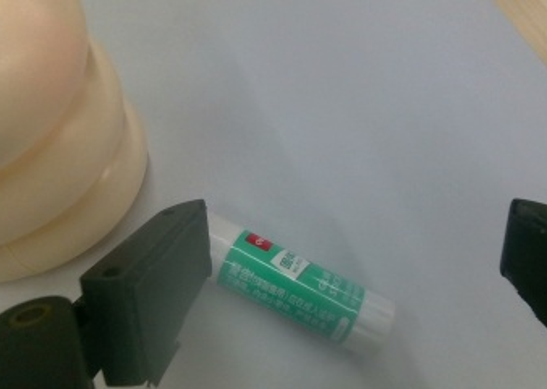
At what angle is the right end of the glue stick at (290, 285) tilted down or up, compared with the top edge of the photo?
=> 28 degrees down
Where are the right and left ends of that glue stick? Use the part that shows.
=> (387, 335) and (195, 235)
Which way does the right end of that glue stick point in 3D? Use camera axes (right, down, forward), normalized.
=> [0.88, 0.45, -0.17]
